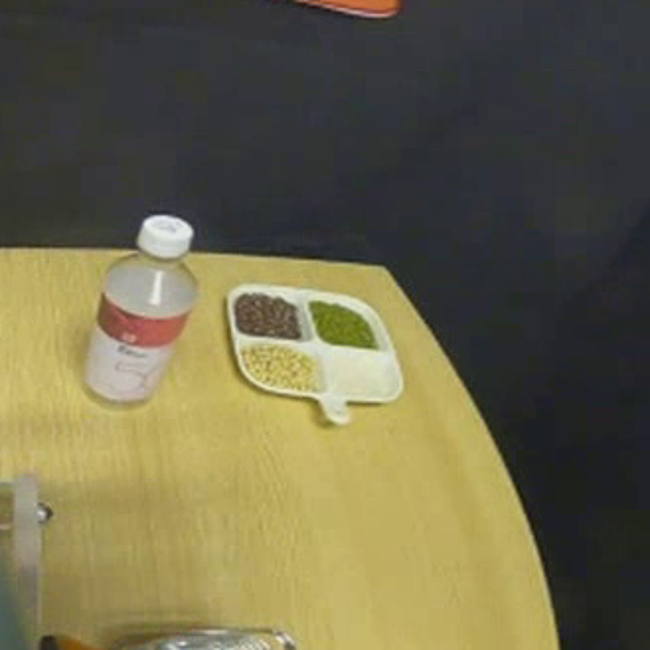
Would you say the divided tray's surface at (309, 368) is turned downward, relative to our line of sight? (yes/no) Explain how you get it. Normal (right, down, forward): (0.36, -0.65, -0.67)
Result: no
